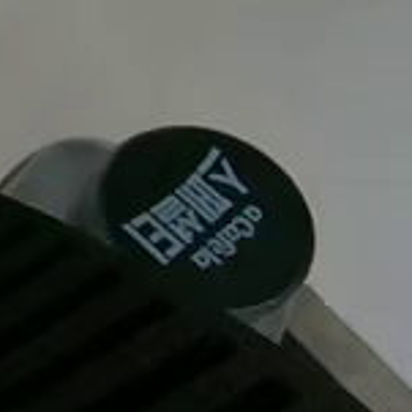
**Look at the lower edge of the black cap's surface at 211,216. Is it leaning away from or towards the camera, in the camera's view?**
Towards the camera.

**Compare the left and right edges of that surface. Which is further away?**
The right edge.

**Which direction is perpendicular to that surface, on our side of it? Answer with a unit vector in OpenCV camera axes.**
x=0.38, y=-0.36, z=-0.85

